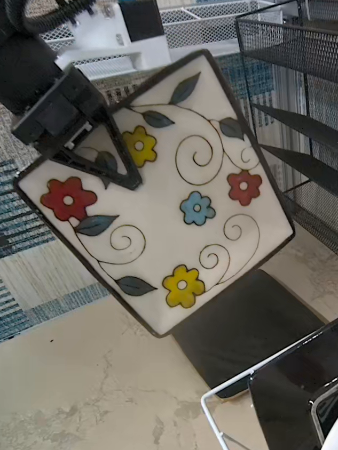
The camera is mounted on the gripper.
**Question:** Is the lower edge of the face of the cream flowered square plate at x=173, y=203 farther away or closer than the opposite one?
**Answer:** farther away

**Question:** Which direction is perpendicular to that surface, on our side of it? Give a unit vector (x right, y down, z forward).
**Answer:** (0.18, 0.29, -0.94)

